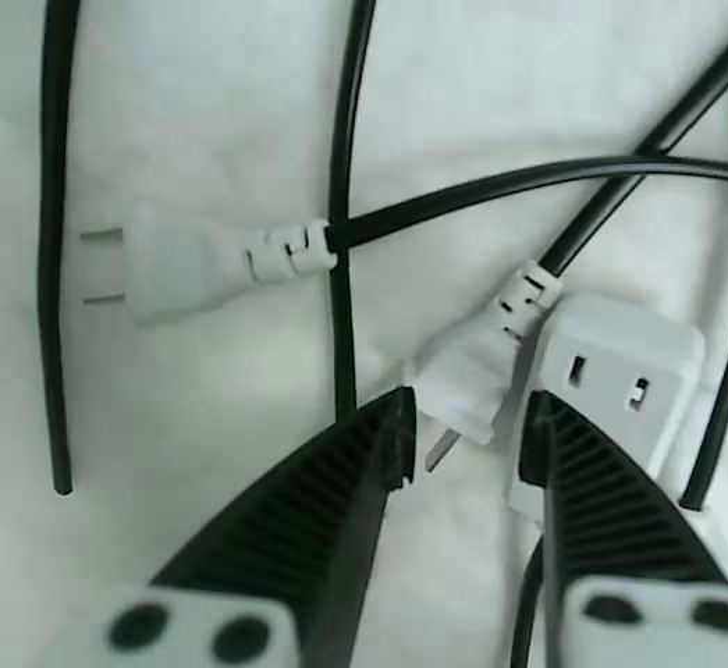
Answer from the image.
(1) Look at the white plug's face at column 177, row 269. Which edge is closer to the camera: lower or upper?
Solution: upper
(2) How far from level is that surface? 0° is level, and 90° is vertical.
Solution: 4°
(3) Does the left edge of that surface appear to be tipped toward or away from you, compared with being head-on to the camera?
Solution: away
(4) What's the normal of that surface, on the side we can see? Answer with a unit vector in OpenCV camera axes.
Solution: [-0.12, 0.37, -0.92]
